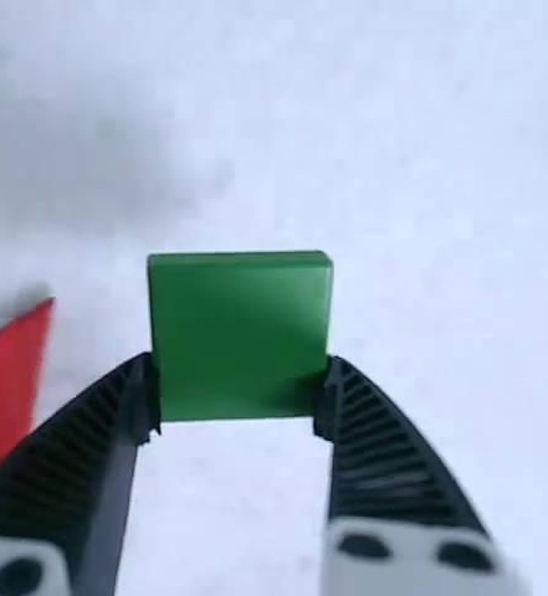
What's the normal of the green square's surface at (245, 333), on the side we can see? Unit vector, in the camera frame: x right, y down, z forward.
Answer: [0.14, 0.36, -0.92]
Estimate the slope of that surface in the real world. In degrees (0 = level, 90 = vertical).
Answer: 11 degrees
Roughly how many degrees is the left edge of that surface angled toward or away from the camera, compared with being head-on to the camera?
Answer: toward the camera by 6 degrees
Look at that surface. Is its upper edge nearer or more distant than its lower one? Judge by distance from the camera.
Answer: nearer
